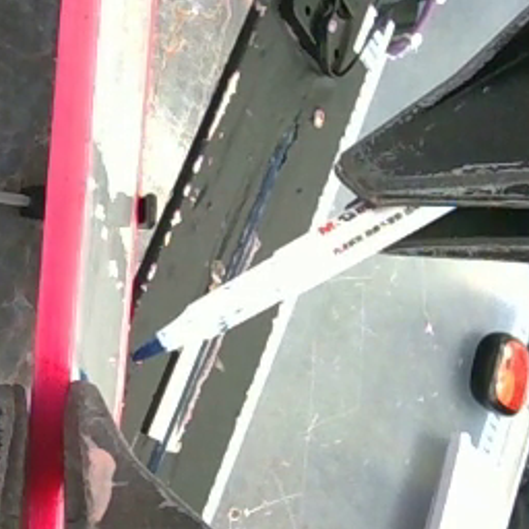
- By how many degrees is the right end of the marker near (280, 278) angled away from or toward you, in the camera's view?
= away from me by 6°
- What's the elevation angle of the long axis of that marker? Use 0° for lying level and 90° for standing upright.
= 39°
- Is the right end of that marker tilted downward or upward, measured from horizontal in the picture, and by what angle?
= upward by 28°
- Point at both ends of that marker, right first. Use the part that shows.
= (440, 191) and (132, 358)
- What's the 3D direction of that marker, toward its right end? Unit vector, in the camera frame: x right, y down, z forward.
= [0.87, -0.48, 0.10]
